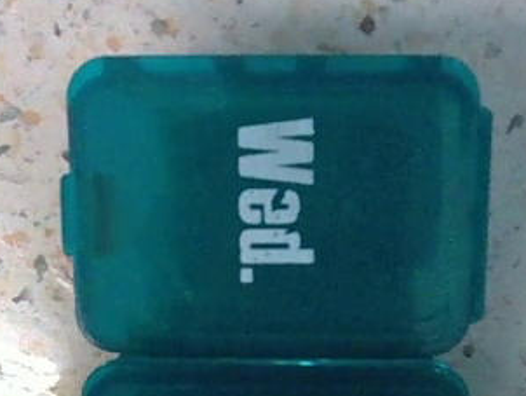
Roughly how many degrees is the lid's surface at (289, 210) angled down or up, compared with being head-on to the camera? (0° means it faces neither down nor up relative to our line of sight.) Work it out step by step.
Normal (right, down, forward): x=-0.02, y=0.03, z=-1.00
Result: 3 deg down

